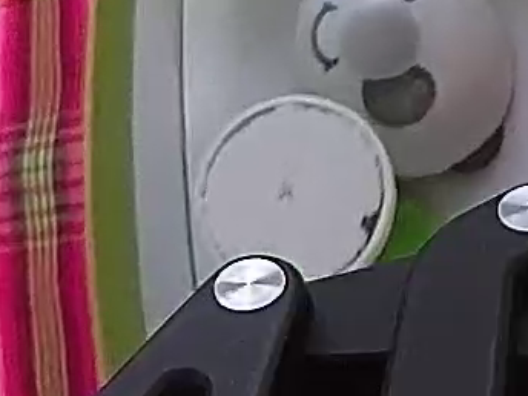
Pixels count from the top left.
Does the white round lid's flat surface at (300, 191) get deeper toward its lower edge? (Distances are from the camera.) no
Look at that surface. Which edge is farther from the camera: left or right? the left edge
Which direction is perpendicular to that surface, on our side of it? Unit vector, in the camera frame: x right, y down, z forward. (-0.39, -0.34, -0.86)
